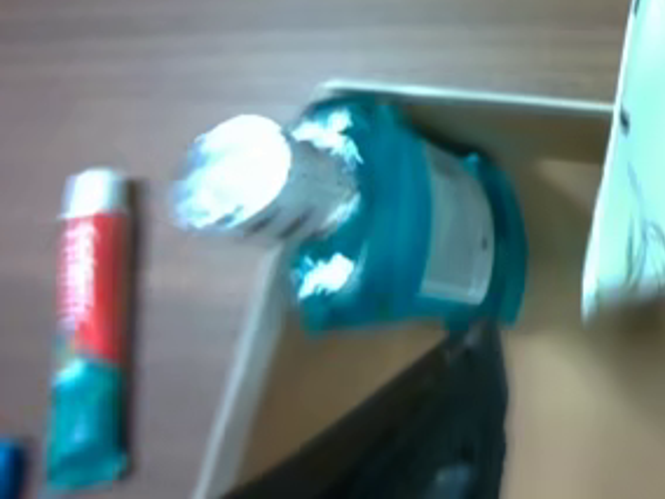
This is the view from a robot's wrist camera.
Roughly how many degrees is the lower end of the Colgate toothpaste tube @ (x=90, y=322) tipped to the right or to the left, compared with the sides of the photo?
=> 2 degrees left
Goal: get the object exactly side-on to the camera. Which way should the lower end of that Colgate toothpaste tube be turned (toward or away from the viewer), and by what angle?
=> turn it 8 degrees away from the viewer
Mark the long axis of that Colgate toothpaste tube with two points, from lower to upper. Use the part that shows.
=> (x=83, y=488) and (x=95, y=169)
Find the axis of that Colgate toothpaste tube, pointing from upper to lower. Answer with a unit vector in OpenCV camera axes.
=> (0.11, 0.98, -0.17)
